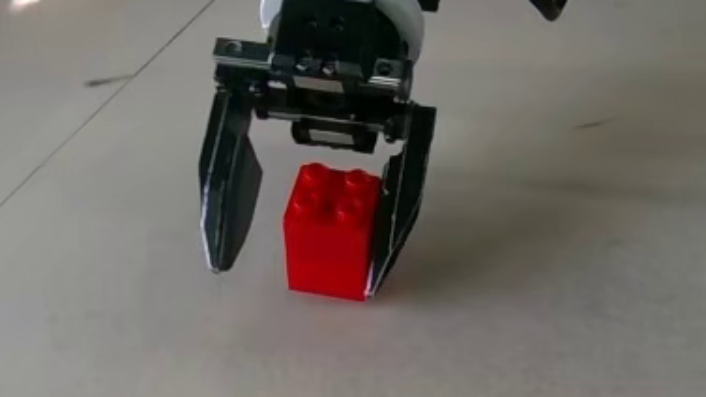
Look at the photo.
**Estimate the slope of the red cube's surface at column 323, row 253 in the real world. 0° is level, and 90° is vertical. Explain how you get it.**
Normal (right, down, forward): (-0.33, 0.31, -0.89)
Up: (-0.12, -0.86, -0.50)
Result: 77°.

